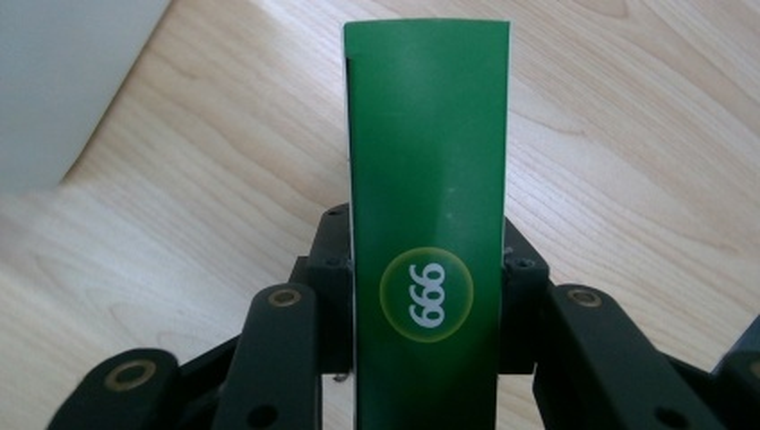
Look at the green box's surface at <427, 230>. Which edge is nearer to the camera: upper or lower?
Upper

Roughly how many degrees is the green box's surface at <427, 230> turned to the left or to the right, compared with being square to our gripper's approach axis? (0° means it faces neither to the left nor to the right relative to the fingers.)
Left by 1°

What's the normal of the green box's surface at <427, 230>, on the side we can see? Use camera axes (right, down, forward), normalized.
x=-0.01, y=0.17, z=-0.99

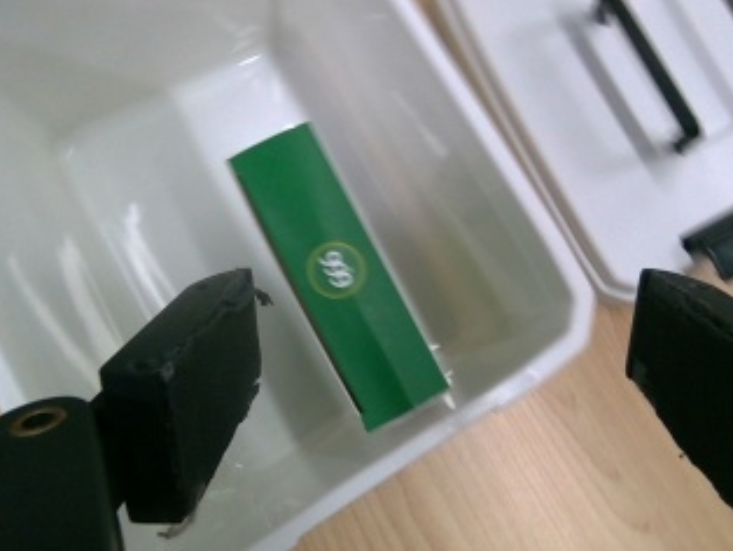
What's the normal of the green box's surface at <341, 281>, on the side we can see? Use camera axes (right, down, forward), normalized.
x=0.00, y=-0.16, z=-0.99

